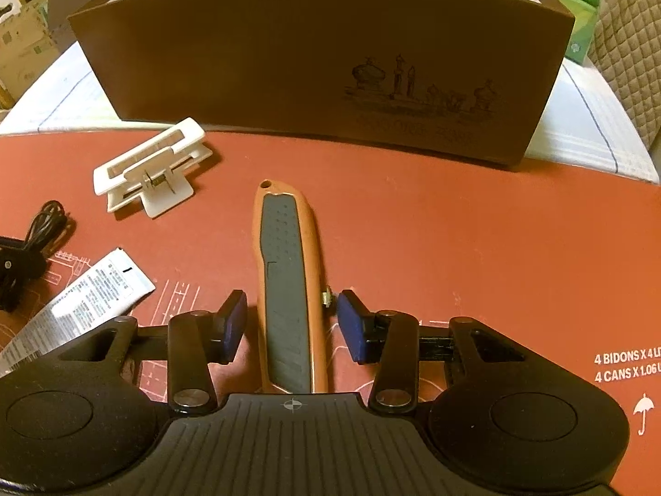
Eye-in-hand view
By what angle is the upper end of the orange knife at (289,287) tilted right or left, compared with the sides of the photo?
5 degrees left
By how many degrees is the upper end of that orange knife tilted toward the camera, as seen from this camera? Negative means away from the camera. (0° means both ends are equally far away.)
-26
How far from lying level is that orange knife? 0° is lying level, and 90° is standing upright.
1 degree
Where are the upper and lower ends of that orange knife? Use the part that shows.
(281,178) and (298,395)
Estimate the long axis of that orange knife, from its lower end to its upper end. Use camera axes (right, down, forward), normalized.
(-0.14, -0.86, 0.49)
